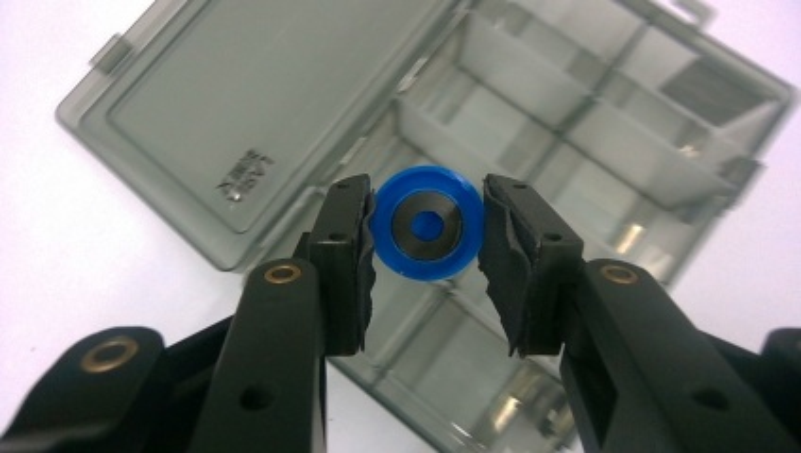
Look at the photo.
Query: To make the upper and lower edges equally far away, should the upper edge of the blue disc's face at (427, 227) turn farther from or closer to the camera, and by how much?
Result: Turn it 4 deg farther from the camera.
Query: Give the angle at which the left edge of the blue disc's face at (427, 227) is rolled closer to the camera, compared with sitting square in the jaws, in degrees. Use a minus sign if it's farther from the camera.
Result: 1
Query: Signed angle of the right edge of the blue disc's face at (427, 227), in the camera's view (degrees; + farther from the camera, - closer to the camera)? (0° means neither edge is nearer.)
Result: 5
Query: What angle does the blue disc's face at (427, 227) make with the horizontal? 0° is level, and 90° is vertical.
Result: 13 deg.
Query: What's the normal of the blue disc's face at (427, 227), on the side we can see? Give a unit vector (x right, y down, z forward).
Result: [0.02, 0.07, -1.00]
